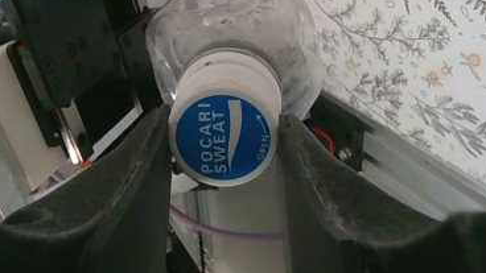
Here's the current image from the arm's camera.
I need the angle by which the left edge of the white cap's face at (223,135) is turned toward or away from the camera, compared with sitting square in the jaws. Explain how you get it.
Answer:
Normal (right, down, forward): (-0.01, 0.38, -0.92)
Line between the fingertips: (1.00, 0.00, 0.02)
Result: 1 degree away
